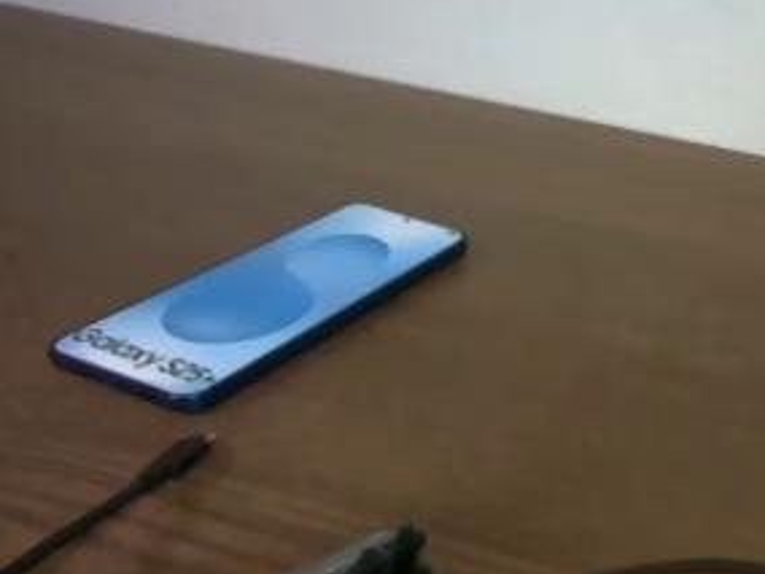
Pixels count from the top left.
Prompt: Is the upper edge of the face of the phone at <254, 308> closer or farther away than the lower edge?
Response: farther away

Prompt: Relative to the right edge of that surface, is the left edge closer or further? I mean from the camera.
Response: further

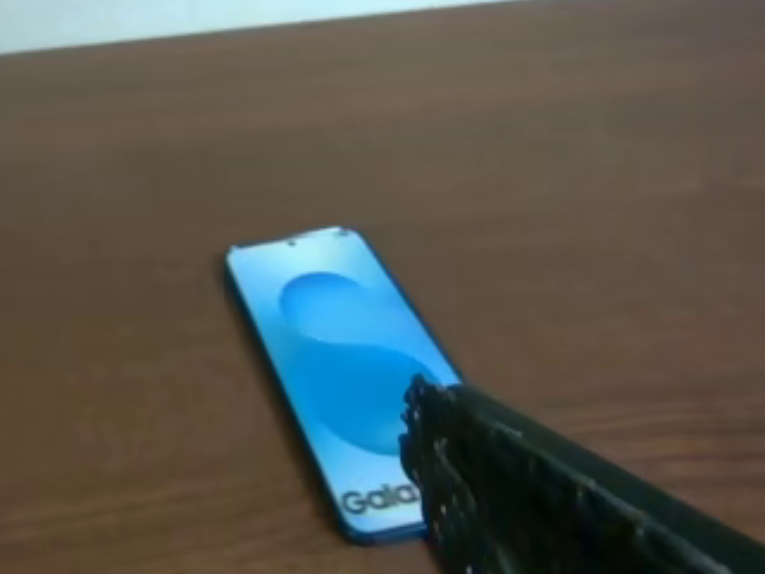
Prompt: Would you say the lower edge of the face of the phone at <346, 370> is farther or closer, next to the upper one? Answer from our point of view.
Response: closer

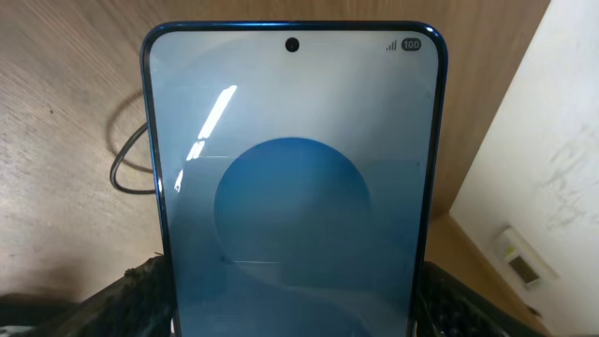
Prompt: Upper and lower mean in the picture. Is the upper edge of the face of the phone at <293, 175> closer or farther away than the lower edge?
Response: closer

